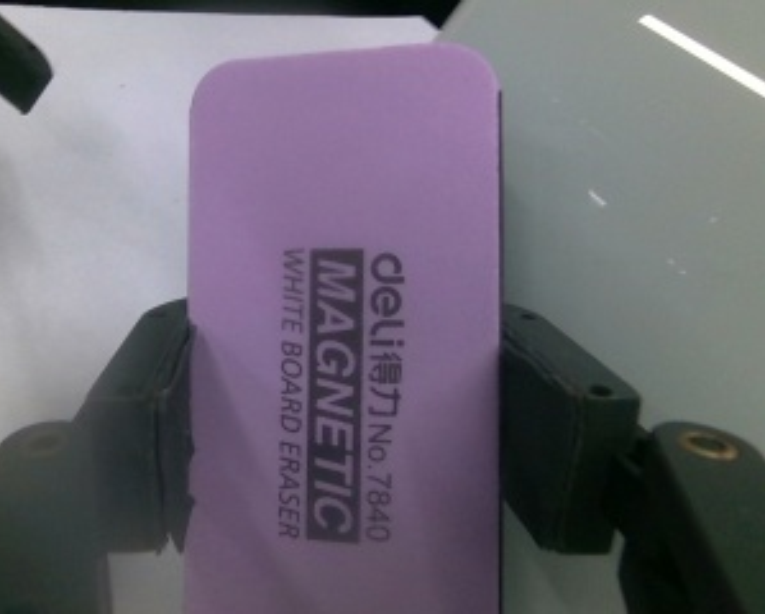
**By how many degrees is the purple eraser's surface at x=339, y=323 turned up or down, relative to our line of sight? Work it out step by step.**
Normal (right, down, forward): x=-0.01, y=-0.04, z=-1.00
Result: up by 1°

